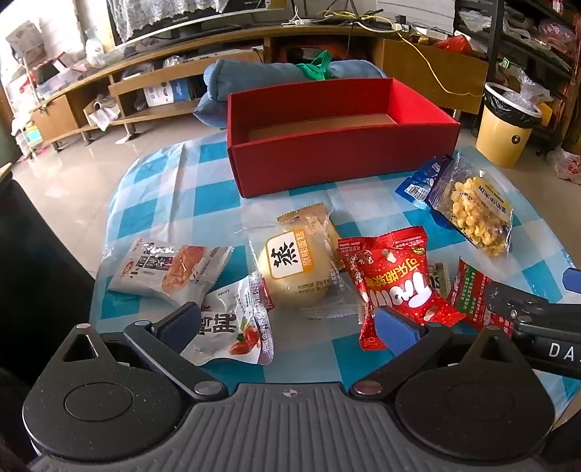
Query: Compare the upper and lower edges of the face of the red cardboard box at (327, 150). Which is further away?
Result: Lower
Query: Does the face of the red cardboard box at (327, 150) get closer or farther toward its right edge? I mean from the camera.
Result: Farther
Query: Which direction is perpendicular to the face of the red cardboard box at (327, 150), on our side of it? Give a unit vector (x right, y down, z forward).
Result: [0.20, 0.72, -0.67]
